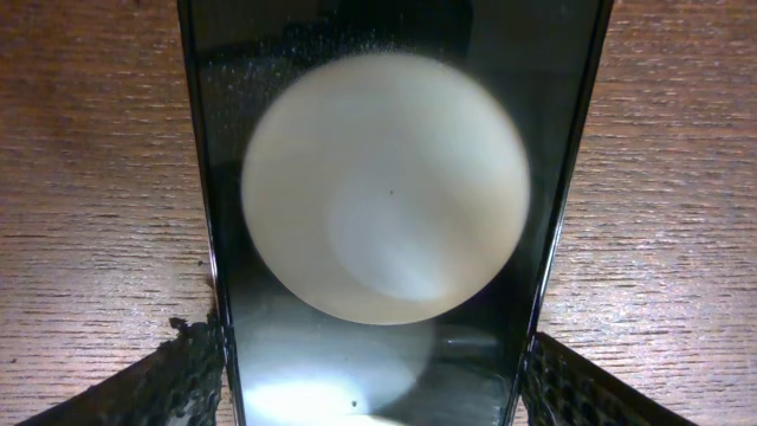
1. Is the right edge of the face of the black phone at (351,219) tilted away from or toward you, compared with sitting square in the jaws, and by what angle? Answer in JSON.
{"direction": "toward", "degrees": 1}
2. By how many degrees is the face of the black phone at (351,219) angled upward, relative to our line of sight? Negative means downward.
-22
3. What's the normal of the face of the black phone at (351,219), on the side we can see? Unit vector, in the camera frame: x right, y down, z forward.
[-0.02, 0.36, -0.93]
